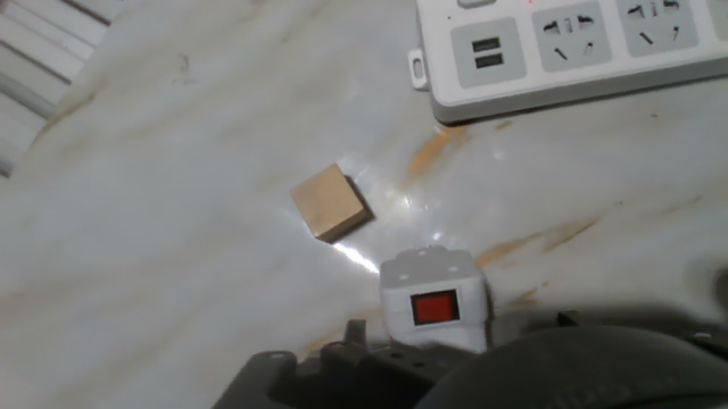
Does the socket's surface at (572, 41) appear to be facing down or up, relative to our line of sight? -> up
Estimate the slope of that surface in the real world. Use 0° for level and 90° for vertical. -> 2°
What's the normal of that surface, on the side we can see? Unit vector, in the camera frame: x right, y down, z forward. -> (-0.13, -0.10, -0.99)
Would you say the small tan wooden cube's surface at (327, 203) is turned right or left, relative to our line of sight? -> left
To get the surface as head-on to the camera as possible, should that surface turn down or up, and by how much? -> turn it down by 10°
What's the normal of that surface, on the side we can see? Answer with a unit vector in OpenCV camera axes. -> (-0.12, -0.16, -0.98)
